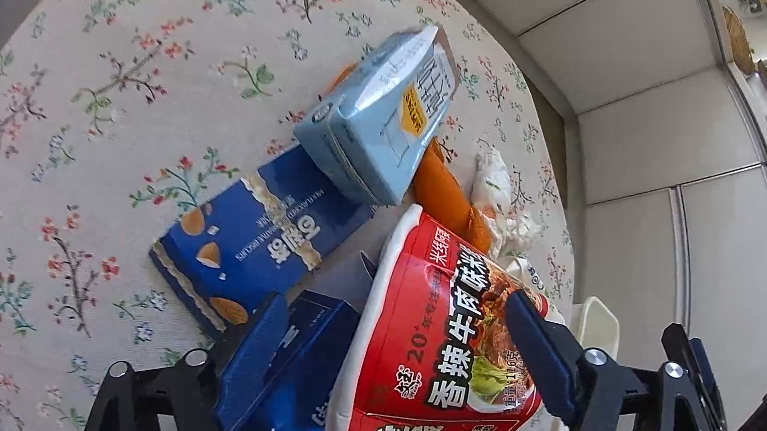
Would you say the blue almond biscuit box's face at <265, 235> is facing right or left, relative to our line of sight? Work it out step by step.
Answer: Normal (right, down, forward): x=0.54, y=-0.17, z=-0.82
Result: Right
